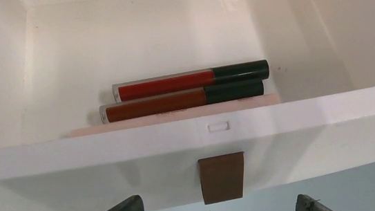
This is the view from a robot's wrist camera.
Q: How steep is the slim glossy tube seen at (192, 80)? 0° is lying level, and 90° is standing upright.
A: 3 deg
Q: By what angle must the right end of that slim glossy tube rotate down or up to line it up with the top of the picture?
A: turn it down by 10 deg
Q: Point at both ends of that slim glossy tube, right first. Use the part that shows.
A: (269, 67) and (113, 94)
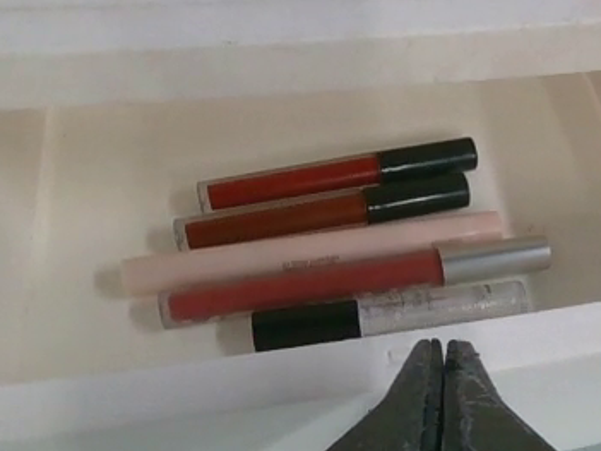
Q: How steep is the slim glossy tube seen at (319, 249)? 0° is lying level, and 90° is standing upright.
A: 0 deg
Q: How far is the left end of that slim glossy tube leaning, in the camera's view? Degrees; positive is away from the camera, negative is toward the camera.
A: -2
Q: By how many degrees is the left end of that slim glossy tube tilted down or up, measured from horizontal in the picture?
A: down by 9 deg
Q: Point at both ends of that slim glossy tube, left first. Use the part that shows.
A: (121, 279) and (502, 221)
